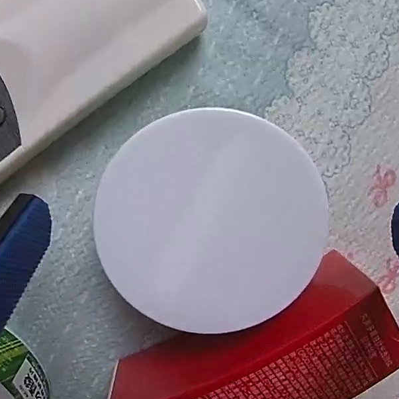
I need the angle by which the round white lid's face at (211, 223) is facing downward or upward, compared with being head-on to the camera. down by 13°
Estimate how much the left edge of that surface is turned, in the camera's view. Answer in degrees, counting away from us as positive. -3
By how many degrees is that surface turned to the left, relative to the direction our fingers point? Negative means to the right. -4
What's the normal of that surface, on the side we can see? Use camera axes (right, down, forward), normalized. [0.02, 0.17, -0.99]
